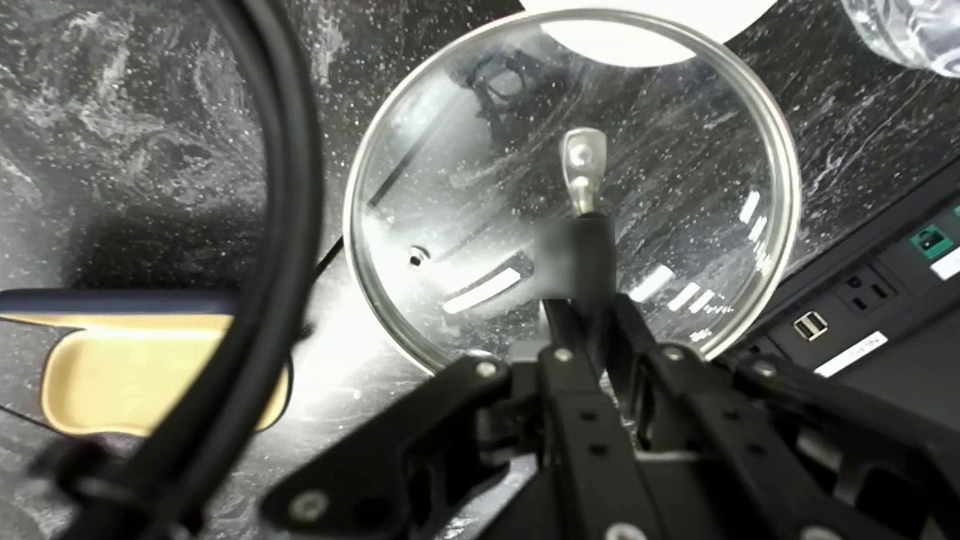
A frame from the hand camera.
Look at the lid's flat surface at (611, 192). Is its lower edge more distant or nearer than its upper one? more distant
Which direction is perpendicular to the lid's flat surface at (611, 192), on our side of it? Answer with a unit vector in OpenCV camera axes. [0.01, 0.54, -0.84]
